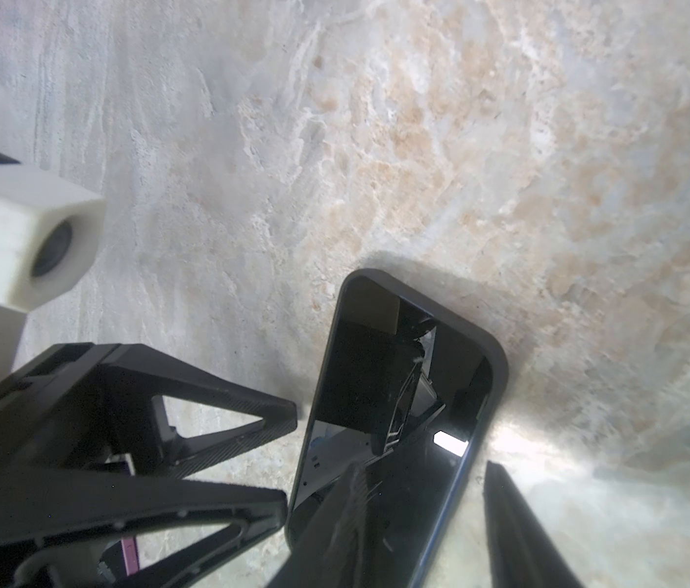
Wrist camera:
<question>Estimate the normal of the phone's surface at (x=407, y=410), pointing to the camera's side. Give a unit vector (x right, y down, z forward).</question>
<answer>[-0.63, 0.09, -0.77]</answer>
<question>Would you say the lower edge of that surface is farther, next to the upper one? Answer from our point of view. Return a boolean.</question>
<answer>true</answer>
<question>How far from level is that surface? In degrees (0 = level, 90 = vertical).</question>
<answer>3°</answer>
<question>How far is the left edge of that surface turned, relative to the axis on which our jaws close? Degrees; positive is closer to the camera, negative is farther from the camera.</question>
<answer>-26</answer>
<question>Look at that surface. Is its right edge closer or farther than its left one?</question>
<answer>closer</answer>
